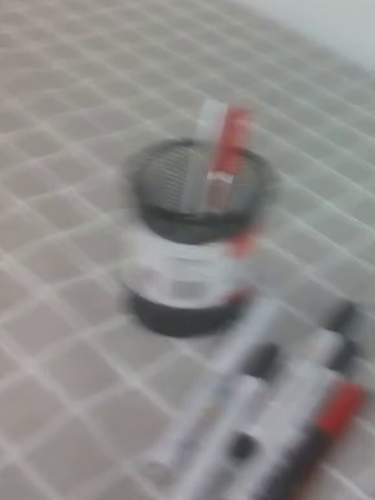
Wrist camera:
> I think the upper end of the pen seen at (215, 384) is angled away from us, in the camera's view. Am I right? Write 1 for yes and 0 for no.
1
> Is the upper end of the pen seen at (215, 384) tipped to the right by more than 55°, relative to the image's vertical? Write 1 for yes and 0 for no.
0
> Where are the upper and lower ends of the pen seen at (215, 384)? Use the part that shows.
(270, 295) and (154, 481)
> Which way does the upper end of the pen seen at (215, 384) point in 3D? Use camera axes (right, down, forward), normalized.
(0.43, -0.52, 0.73)
